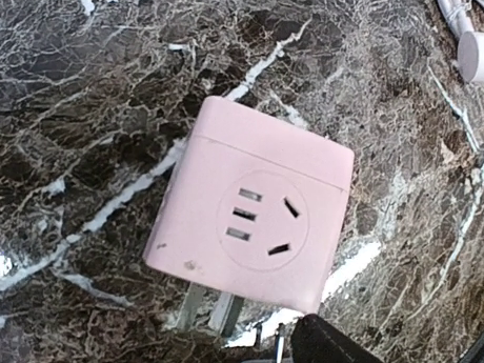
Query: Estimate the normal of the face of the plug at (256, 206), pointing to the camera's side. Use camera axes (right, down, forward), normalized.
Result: [0.29, -0.15, -0.94]
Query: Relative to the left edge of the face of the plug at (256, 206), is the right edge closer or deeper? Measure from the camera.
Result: Deeper
